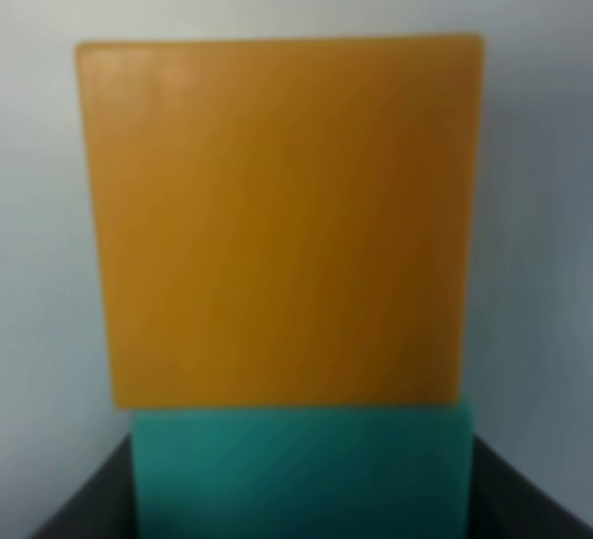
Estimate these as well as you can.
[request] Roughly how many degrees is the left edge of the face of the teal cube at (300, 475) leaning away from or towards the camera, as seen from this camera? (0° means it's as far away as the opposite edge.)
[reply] 1° towards the camera
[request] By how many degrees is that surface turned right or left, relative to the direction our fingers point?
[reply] 3° left
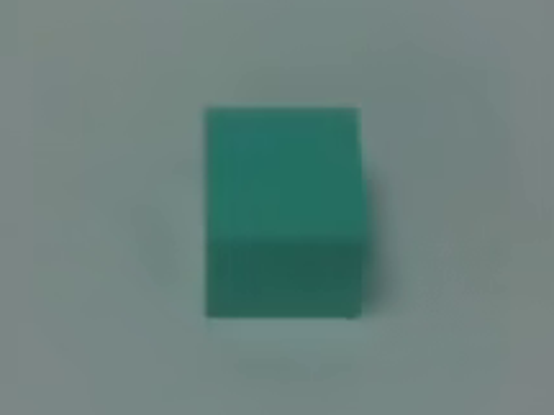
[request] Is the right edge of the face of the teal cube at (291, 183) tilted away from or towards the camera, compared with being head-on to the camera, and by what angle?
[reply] 5° away from the camera
